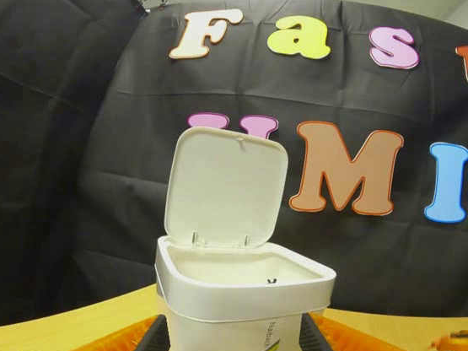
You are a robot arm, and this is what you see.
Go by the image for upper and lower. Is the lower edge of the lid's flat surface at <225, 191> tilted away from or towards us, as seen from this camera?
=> Away
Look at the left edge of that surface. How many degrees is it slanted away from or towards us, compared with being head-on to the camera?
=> 18° towards
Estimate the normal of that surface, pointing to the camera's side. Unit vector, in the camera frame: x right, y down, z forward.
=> [0.34, 0.10, -0.94]
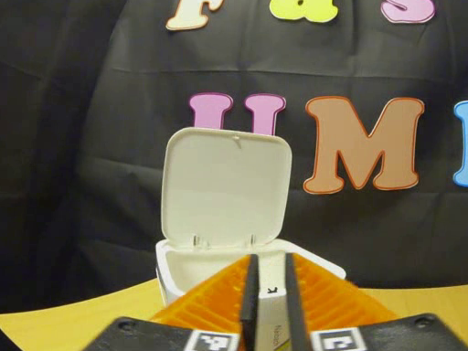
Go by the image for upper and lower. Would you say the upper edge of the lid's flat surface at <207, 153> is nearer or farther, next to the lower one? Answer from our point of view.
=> Nearer
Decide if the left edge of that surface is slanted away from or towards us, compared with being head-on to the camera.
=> Towards
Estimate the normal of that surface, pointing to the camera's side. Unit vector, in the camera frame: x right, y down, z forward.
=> [0.38, 0.36, -0.85]
